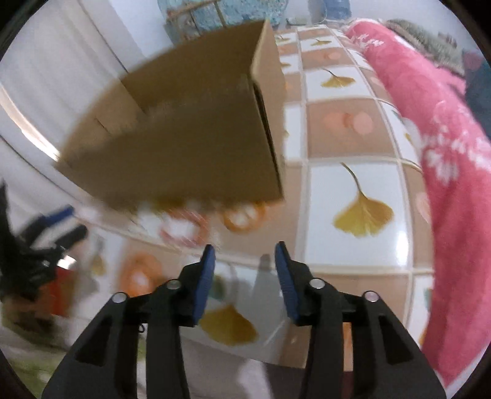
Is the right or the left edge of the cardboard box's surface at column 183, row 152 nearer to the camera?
The right edge
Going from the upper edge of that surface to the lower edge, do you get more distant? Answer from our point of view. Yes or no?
Yes
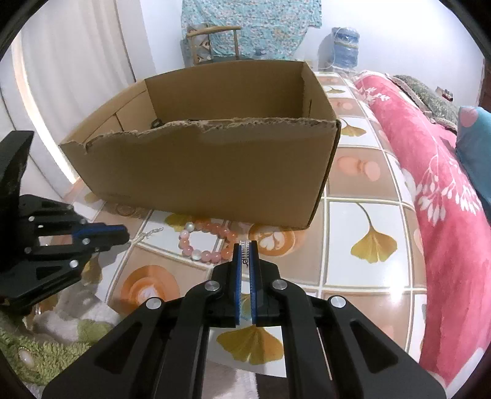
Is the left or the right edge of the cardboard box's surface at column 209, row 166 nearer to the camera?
The right edge
